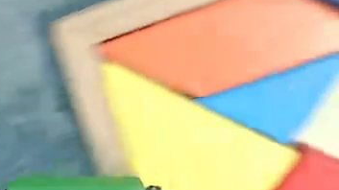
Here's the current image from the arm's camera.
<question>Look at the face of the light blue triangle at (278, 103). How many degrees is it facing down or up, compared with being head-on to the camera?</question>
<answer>19° down</answer>
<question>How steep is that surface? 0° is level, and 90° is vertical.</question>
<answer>0°</answer>
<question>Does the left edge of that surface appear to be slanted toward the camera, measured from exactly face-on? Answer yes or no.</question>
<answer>yes</answer>
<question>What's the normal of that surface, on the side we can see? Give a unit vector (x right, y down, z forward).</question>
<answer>(0.21, 0.28, -0.94)</answer>
